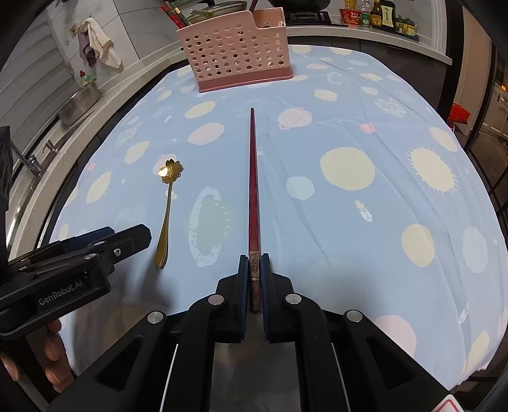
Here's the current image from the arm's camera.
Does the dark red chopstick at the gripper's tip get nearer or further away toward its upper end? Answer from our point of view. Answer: further away
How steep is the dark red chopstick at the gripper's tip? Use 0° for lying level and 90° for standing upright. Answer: 2°
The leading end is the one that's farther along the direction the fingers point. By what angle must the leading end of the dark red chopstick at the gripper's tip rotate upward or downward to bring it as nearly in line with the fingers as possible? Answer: turn it 41° downward
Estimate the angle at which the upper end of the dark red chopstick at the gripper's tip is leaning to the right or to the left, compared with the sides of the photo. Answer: 1° to the left
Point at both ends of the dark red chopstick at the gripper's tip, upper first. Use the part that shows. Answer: 252,108 and 255,313
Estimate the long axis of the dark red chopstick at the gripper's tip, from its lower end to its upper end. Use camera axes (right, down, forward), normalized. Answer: (-0.01, -0.81, 0.59)
